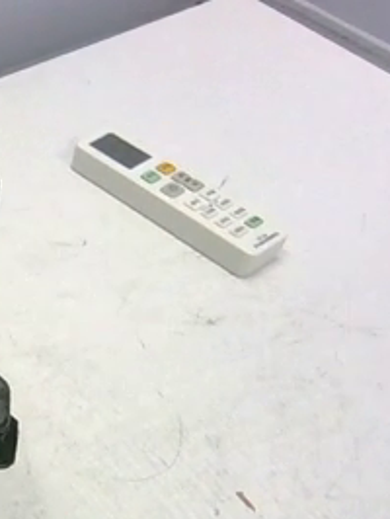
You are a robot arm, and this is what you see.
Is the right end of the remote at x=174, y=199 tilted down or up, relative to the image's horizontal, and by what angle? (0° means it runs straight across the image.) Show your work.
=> Ends: right x=273, y=259; left x=79, y=142
Result: down by 31 deg
